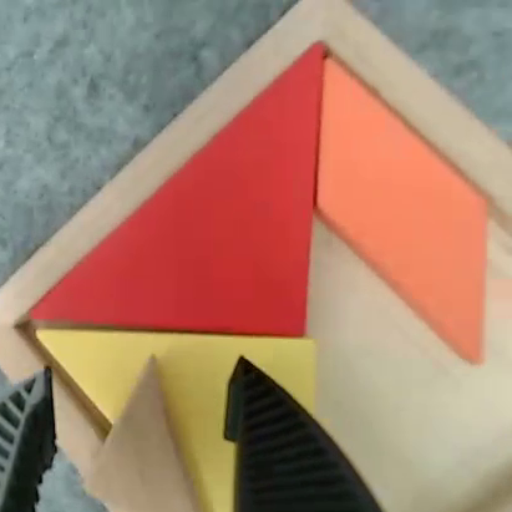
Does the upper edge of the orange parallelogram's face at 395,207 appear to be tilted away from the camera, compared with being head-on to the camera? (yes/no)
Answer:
Yes.
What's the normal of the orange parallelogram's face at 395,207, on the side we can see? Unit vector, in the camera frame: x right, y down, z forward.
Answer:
(0.06, -0.08, -1.00)
